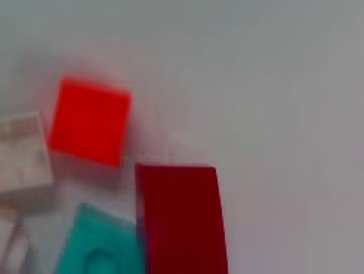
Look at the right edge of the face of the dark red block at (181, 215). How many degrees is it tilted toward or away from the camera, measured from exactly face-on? 14 degrees away
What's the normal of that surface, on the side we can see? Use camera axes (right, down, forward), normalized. (0.25, -0.12, -0.96)
